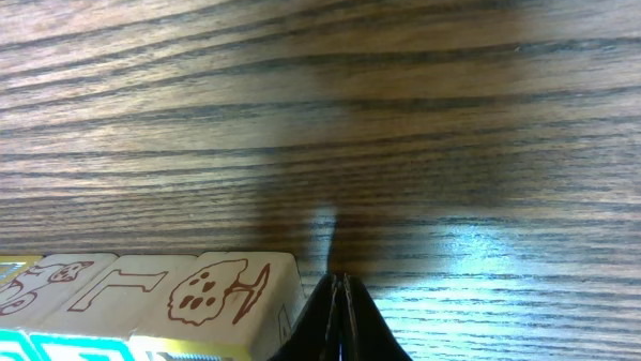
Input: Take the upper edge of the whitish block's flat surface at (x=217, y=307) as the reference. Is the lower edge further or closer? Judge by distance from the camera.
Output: closer
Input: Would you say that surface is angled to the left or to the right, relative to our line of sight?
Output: to the left
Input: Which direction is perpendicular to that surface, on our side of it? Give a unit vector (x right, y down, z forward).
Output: (-0.18, -0.89, -0.41)
